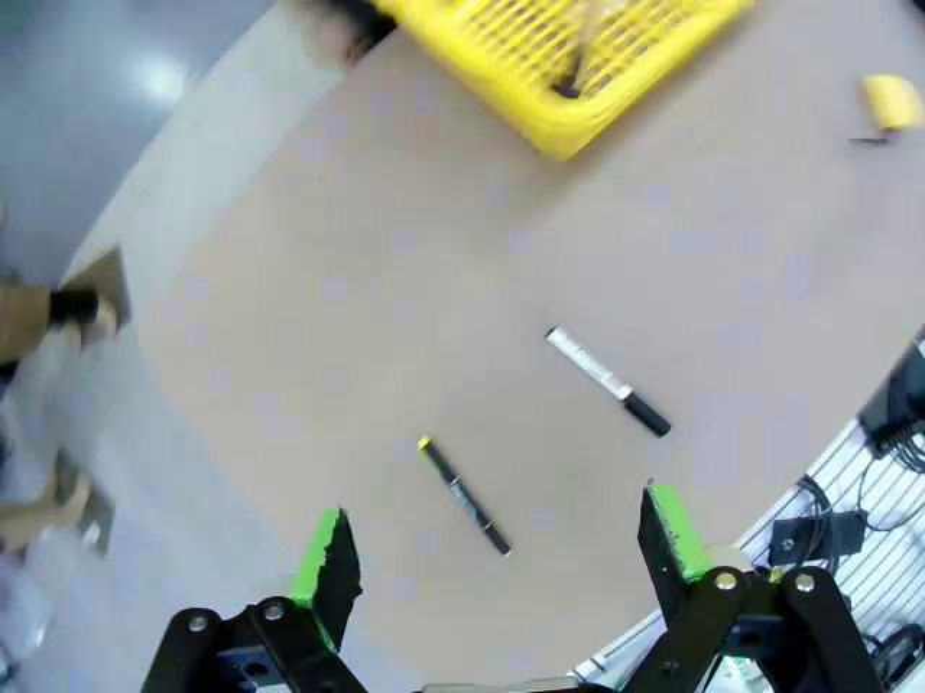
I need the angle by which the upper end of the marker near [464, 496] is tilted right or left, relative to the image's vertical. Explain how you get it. Ends: upper [421, 438]; lower [508, 555]
Result: left by 36°
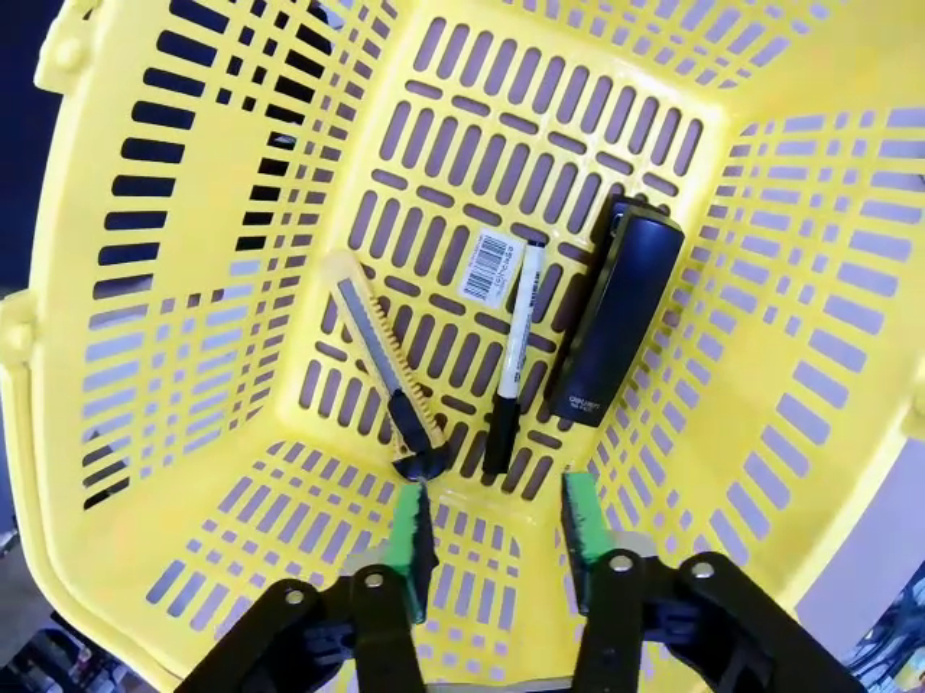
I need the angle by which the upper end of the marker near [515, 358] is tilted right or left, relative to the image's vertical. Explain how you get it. Ends: upper [534, 241]; lower [494, 474]
Result: right by 10°
